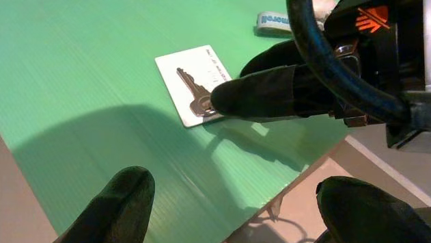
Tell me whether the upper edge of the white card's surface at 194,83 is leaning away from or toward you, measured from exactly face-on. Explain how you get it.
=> Normal (right, down, forward): [0.05, -0.63, -0.78]
Result: away from me
